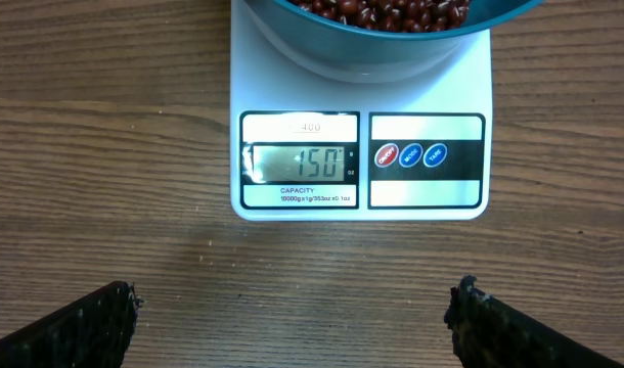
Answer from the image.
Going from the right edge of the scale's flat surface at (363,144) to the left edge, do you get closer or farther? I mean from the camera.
Closer.
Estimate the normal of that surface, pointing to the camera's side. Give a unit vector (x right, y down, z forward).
(0.07, 0.05, -1.00)
